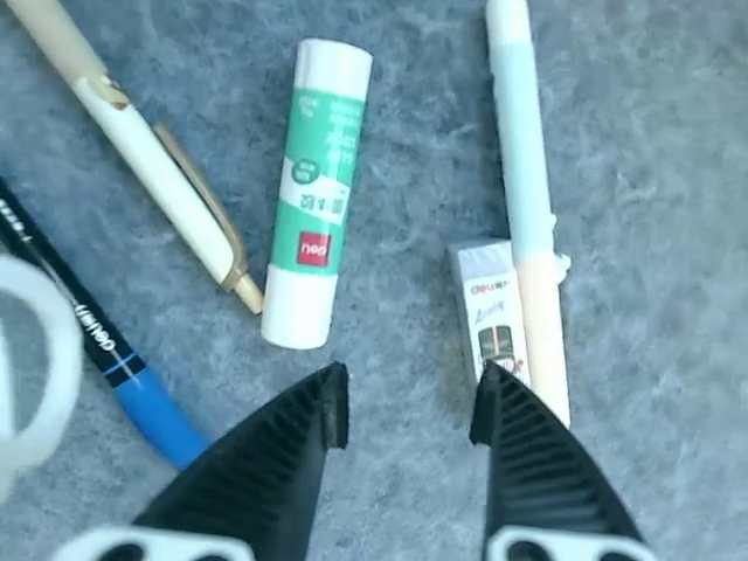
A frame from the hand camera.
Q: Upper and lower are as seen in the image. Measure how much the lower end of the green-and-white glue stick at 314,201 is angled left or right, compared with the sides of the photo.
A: 8 degrees left
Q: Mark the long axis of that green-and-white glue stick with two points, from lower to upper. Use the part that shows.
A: 293,349 and 337,41
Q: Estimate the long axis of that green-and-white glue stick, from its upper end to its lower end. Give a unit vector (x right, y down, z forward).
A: x=-0.17, y=0.96, z=0.22
